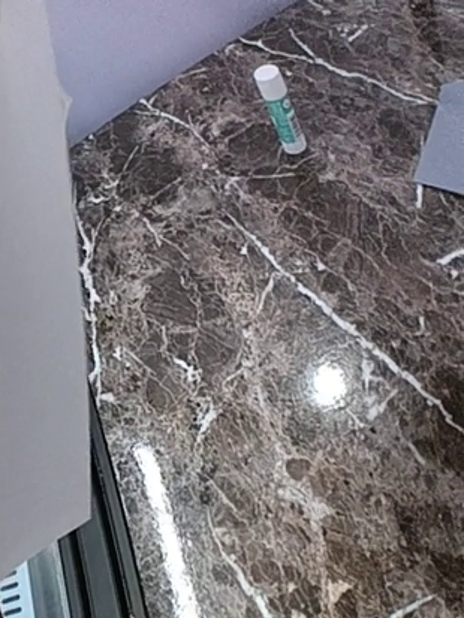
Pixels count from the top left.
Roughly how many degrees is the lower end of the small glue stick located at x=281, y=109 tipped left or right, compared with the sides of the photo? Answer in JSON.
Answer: {"direction": "right", "degrees": 21}
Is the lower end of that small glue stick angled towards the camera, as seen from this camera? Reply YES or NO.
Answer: NO
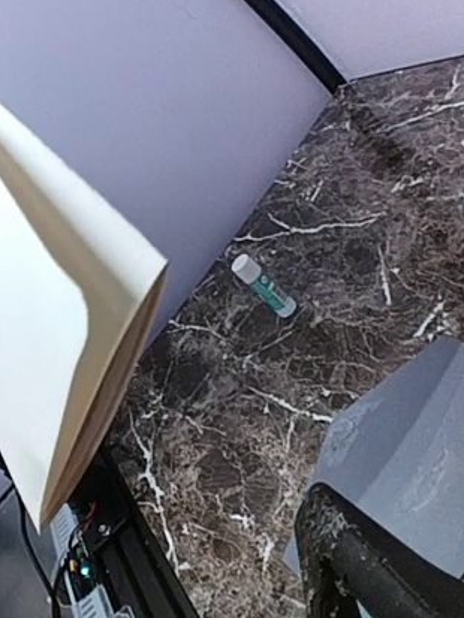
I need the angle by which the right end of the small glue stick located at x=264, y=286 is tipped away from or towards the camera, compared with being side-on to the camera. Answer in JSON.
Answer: {"direction": "away", "degrees": 30}
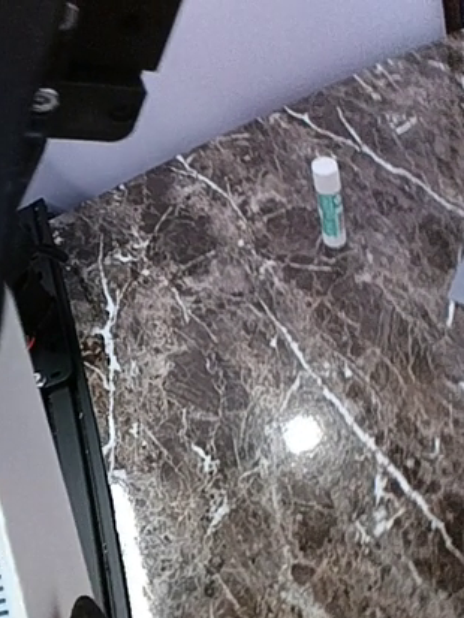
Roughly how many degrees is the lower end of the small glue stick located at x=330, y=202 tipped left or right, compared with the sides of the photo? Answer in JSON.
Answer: {"direction": "right", "degrees": 7}
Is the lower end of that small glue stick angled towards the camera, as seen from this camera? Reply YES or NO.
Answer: NO
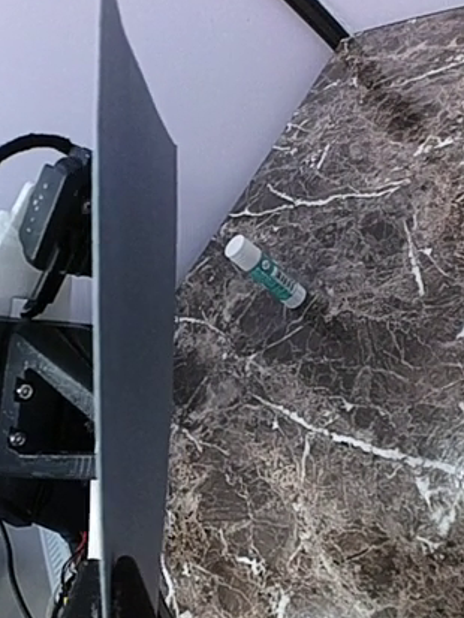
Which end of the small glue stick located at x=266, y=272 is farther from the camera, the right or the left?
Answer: Right.
